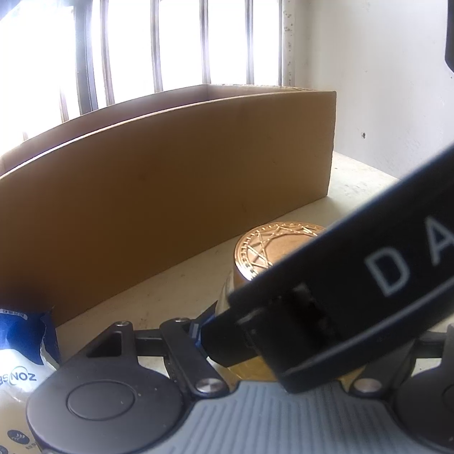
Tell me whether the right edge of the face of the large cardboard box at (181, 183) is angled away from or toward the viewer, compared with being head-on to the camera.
Away
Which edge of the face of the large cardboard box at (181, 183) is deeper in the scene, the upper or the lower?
Lower
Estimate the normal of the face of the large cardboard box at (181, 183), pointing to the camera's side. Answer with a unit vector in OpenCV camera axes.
x=0.51, y=0.42, z=-0.75
